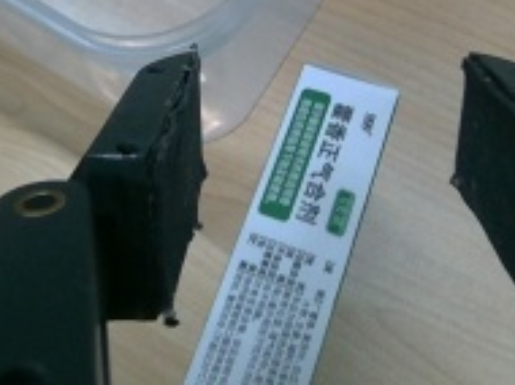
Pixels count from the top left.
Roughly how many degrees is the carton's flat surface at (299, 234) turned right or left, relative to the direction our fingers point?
Left by 1 degree
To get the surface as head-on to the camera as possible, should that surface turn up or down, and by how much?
Turn it down by 8 degrees
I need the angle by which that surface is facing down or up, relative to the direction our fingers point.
Up by 43 degrees
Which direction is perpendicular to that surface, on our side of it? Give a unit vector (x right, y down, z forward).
x=-0.04, y=-0.21, z=-0.98
